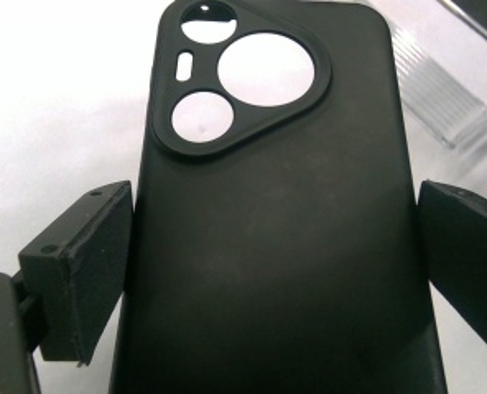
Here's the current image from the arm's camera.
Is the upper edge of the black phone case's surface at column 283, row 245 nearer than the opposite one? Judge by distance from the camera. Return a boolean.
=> False
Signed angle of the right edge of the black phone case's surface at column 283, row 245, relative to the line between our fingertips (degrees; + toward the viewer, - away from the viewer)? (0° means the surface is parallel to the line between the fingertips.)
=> 2
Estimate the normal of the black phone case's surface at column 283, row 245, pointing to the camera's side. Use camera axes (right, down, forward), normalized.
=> [-0.01, -0.33, -0.95]
